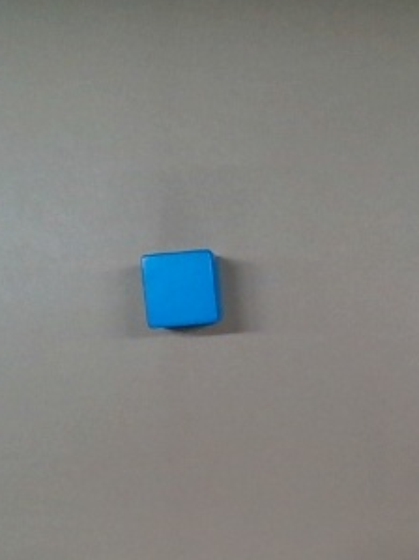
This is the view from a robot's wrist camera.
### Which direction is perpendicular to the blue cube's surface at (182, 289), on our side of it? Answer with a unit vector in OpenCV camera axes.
(-0.16, -0.03, -0.99)

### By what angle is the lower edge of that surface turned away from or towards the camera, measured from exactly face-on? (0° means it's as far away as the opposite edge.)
1° towards

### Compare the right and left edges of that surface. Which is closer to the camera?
right

